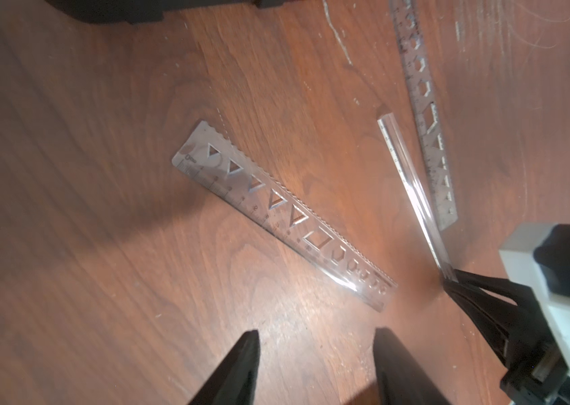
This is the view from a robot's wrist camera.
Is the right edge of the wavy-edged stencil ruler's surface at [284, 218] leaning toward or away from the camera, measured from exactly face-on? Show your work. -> Normal (right, down, forward): [0.28, 0.10, -0.96]
Result: Away
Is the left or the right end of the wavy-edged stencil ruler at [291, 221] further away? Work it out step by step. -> Ends: left [187, 138]; right [389, 299]
Axis, right to left (right, down, forward): [-0.76, -0.59, -0.28]
Result: Right
